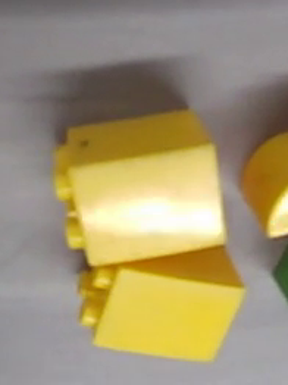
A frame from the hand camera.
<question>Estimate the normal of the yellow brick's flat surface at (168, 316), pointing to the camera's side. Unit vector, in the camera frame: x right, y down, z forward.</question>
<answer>[0.10, 0.45, -0.89]</answer>
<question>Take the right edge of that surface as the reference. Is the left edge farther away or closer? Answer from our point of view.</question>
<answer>closer</answer>
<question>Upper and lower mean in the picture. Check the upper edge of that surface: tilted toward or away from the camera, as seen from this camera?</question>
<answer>toward the camera</answer>
